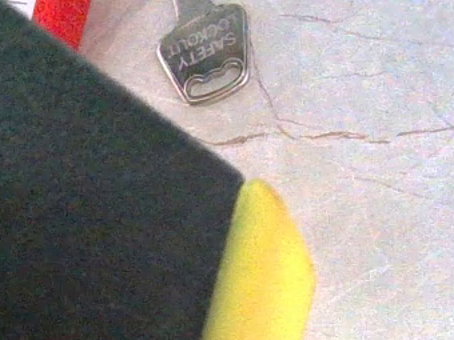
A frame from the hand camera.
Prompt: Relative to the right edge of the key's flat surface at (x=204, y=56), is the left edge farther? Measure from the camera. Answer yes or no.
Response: yes

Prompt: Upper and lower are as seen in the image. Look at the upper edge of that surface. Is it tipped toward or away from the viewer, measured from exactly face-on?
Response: away from the viewer

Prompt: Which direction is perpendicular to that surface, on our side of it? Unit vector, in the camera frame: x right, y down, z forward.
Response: (-0.17, -0.14, -0.97)

